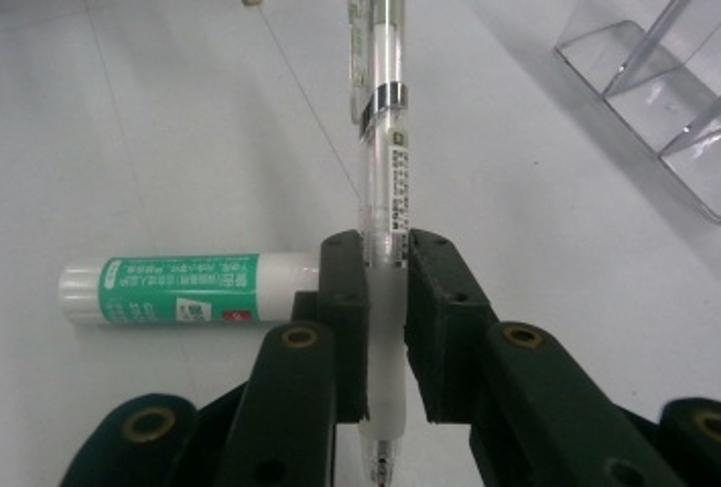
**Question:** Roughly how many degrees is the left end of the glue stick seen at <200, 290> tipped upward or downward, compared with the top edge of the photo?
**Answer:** 2° down

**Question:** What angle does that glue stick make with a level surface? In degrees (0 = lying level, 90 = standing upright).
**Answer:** 0°

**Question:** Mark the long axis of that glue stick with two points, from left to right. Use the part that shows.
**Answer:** <59, 293> and <319, 286>

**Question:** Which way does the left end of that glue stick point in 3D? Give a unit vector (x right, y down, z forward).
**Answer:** (-1.00, 0.03, -0.06)

